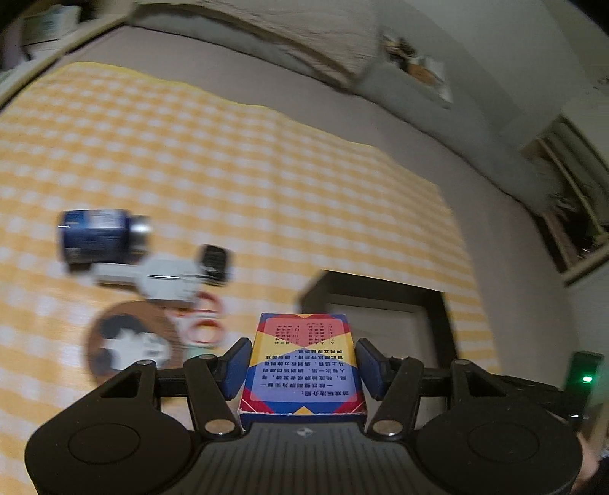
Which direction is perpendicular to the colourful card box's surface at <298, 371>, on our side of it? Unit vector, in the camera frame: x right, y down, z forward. [-0.01, -0.91, -0.42]
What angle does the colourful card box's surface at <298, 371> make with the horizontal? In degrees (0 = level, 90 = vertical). 39°
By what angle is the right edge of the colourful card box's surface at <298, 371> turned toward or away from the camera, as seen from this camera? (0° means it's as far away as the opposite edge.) Toward by 1°
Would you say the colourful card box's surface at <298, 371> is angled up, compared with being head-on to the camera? Yes
